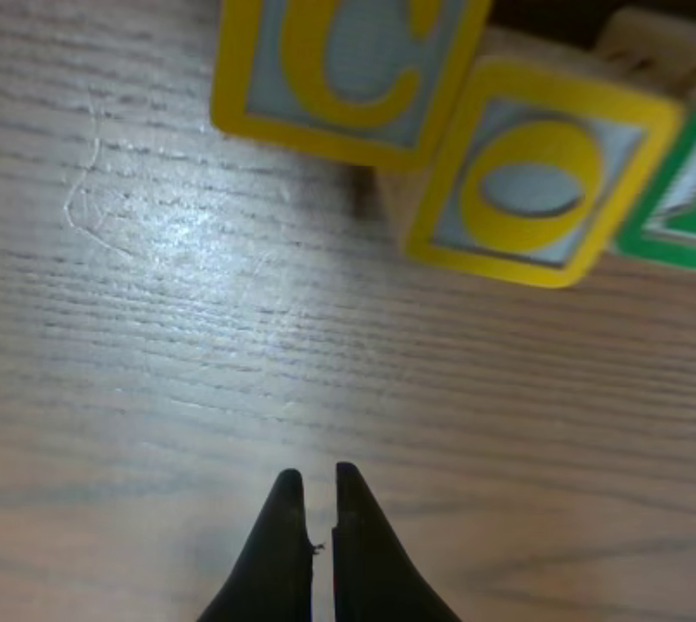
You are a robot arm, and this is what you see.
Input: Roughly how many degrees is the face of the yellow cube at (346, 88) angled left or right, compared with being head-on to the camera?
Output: Right by 6 degrees.
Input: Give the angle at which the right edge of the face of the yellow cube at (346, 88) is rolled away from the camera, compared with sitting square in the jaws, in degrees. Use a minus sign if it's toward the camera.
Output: 2
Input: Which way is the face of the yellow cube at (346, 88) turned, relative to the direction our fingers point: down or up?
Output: Down.
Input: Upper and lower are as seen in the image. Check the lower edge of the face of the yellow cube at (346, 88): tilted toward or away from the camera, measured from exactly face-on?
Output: Away.
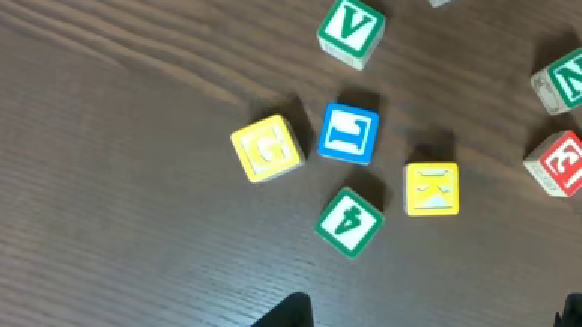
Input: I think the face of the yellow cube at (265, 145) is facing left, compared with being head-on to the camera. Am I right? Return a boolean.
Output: True
